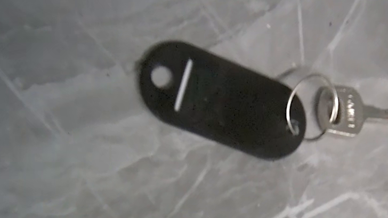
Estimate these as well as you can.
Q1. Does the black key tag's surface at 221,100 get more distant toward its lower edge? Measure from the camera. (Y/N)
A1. N

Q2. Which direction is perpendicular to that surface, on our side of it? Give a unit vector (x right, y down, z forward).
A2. [0.02, -0.35, -0.94]

